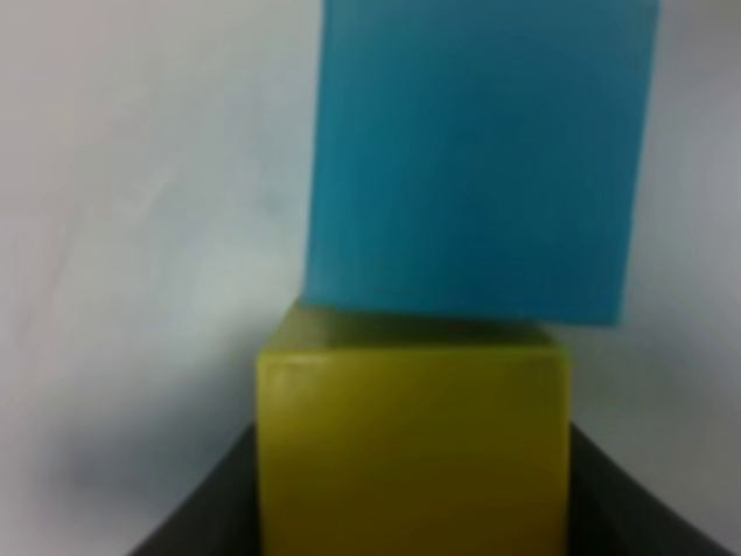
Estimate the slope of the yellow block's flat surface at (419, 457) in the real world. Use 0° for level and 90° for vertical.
4°.
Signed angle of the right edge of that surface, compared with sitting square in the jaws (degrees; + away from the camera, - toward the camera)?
-1
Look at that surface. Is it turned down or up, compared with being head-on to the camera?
Down.
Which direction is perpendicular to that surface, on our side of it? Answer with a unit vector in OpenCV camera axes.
[0.02, 0.13, -0.99]
